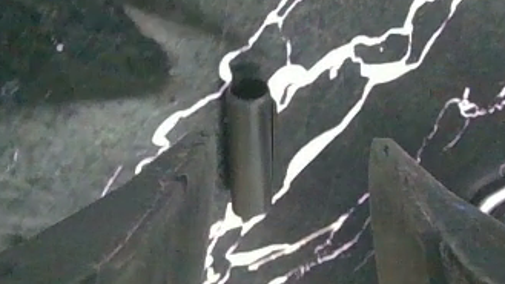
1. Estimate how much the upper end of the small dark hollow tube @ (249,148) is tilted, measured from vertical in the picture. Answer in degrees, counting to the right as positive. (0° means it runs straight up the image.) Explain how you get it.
Ends: upper (246,79); lower (252,218)
Result: -3
